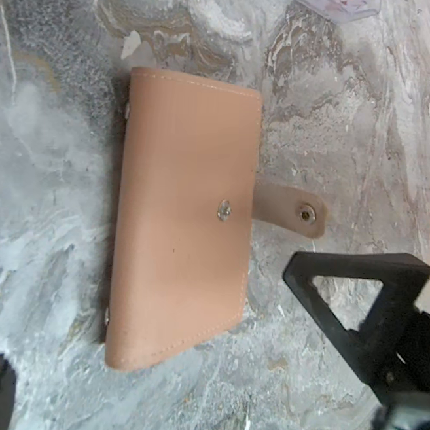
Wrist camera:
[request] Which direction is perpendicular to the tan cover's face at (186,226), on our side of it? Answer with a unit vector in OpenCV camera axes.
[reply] [0.73, 0.21, -0.65]
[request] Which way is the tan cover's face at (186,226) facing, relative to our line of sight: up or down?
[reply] Down.
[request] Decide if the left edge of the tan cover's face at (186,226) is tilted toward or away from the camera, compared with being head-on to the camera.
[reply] Toward the camera.
